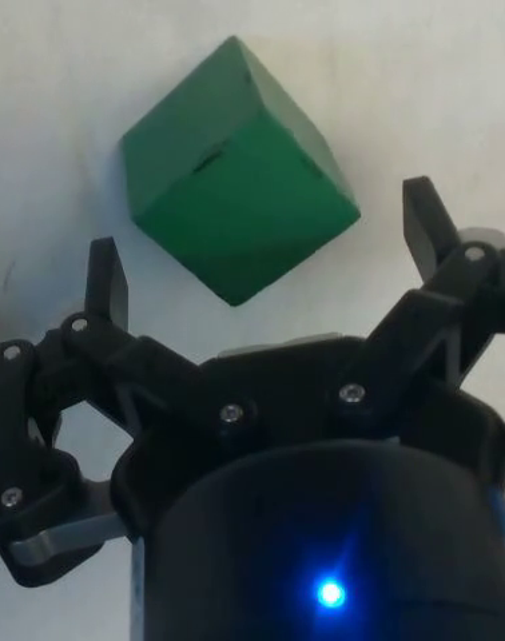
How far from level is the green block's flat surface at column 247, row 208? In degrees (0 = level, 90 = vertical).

2 degrees

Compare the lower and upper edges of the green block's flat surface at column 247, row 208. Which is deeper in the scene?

Lower

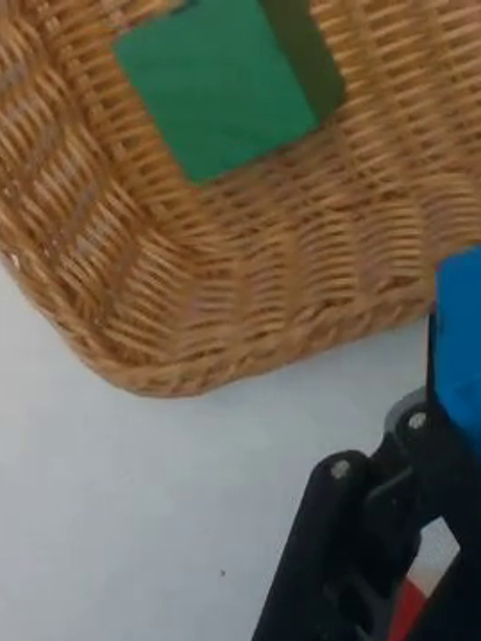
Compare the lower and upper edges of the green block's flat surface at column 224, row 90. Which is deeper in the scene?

Lower

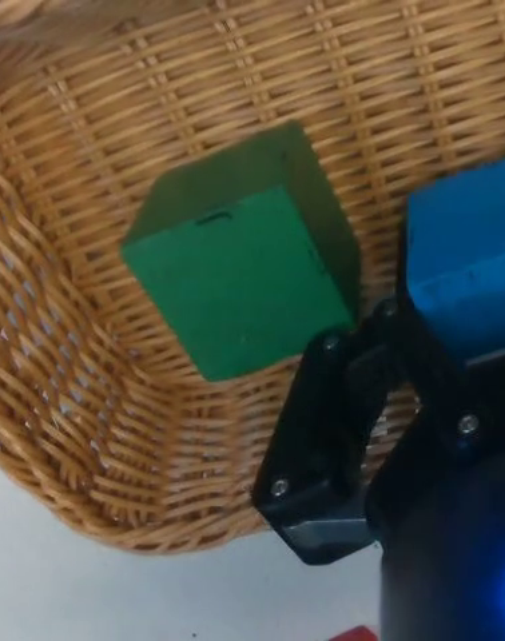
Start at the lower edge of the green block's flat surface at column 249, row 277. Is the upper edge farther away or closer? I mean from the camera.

Closer

